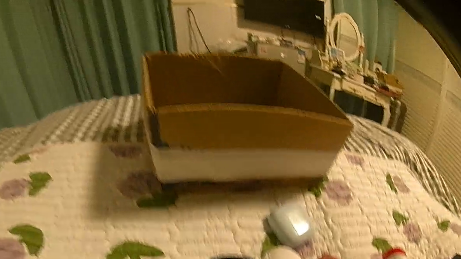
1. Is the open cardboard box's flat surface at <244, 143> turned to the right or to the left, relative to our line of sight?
to the right
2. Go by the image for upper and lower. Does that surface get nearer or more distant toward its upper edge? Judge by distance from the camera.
nearer
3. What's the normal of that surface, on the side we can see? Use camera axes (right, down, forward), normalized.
(0.30, 0.51, -0.81)
